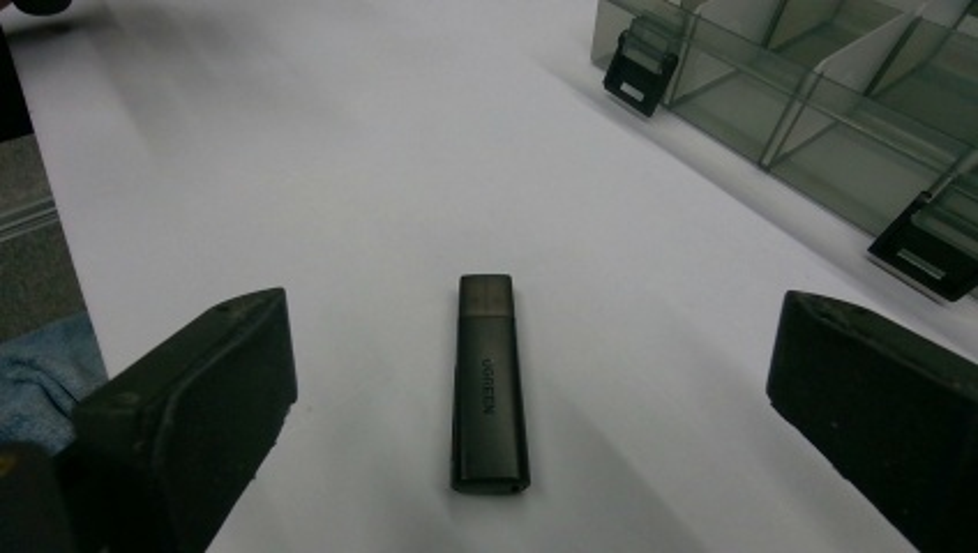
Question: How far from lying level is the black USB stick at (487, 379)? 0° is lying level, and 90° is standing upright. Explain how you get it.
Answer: Ends: upper (482, 274); lower (492, 492)
Axis, lower to upper (right, down, forward): x=-0.04, y=-0.79, z=0.61
Up: x=-0.01, y=-0.61, z=-0.80
Result: 0°.

